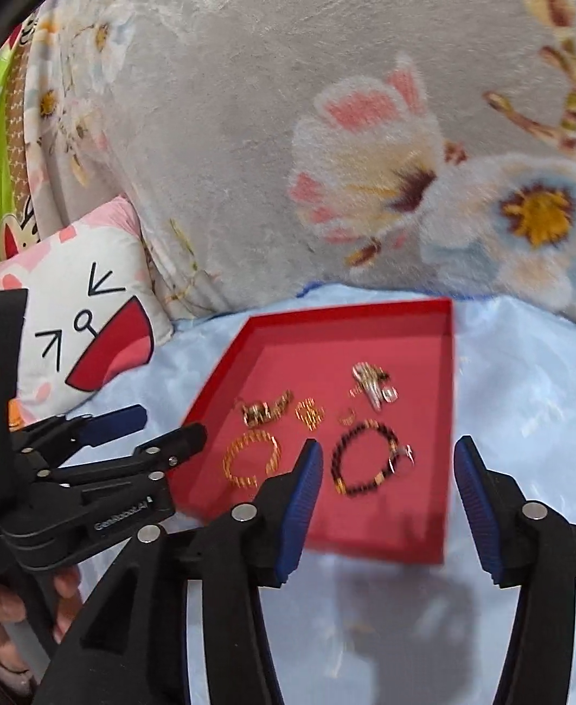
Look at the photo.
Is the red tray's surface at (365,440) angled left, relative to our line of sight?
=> Yes.
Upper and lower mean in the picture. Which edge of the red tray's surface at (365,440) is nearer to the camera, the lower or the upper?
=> Lower.
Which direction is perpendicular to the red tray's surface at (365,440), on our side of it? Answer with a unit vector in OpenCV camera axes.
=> [-0.37, -0.72, -0.59]
